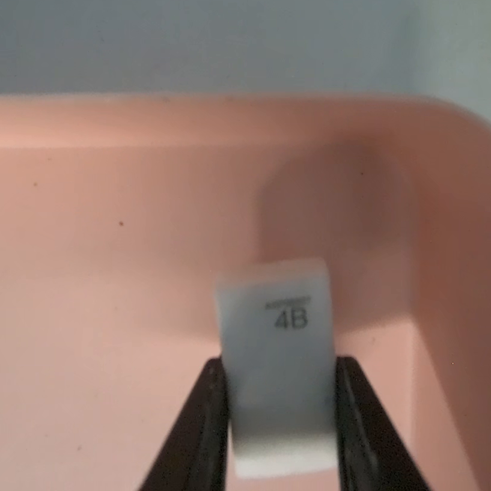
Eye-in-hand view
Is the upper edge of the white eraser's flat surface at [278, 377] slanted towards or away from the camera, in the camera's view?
towards
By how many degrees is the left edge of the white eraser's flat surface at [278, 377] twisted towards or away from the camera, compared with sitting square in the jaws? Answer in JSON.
{"direction": "none", "degrees": 0}
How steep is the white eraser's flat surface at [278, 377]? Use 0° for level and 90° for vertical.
5 deg
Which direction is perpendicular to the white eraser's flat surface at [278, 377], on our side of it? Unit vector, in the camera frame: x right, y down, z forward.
(-0.06, 0.21, -0.98)
